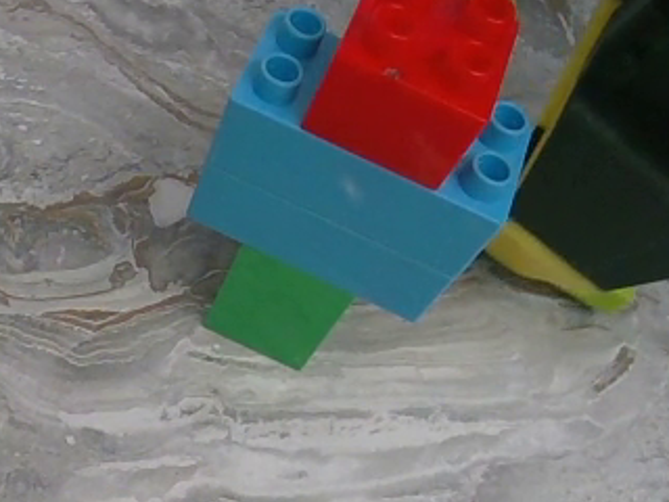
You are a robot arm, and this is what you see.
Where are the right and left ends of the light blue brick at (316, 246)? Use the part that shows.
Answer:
(437, 306) and (198, 188)
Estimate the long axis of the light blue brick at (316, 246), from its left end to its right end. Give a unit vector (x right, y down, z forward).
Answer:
x=0.89, y=0.46, z=0.08
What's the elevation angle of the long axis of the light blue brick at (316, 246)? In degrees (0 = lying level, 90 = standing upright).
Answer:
0 degrees
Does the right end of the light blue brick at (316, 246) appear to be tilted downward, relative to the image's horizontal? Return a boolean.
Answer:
True
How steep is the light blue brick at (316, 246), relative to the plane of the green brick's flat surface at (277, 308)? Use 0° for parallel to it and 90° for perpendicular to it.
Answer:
3 degrees
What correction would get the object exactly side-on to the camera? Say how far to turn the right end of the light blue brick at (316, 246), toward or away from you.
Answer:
Turn it 4 degrees toward me
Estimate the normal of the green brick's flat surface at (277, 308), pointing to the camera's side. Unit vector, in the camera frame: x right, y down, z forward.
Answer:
x=-0.22, y=0.67, z=-0.71
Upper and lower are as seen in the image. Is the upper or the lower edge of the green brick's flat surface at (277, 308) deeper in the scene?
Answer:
Lower
